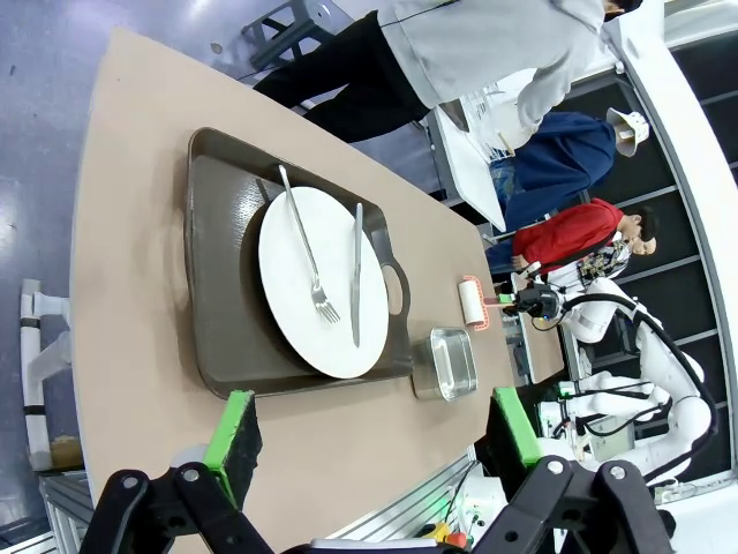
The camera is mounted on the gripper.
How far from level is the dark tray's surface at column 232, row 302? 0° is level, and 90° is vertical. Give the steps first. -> Normal (right, down, forward): [0.78, -0.27, -0.57]
Up: [0.82, -0.28, -0.51]
Result: 5°
